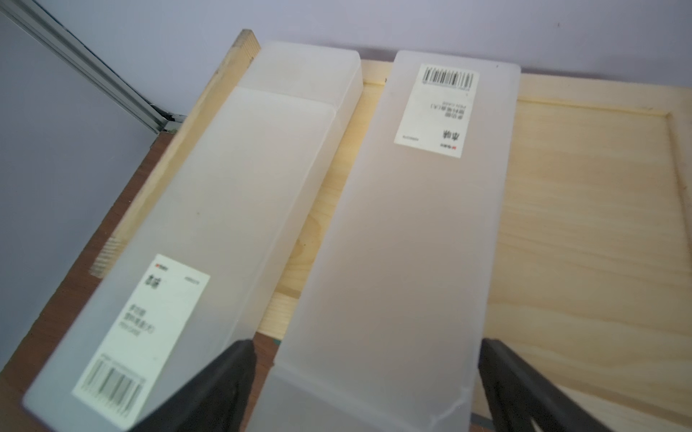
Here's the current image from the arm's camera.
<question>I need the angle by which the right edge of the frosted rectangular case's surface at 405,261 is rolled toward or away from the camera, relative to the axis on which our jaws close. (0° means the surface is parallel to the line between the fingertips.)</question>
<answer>6 deg toward.</answer>
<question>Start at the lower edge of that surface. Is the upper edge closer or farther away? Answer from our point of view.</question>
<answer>Farther away.</answer>
